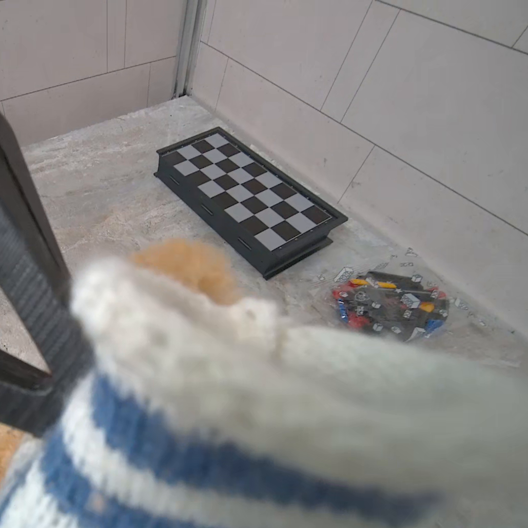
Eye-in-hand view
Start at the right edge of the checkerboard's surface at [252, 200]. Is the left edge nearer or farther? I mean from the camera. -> nearer
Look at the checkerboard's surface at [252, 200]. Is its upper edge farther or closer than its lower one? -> farther
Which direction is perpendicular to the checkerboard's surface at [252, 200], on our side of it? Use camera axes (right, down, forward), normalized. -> [0.31, -0.67, -0.67]
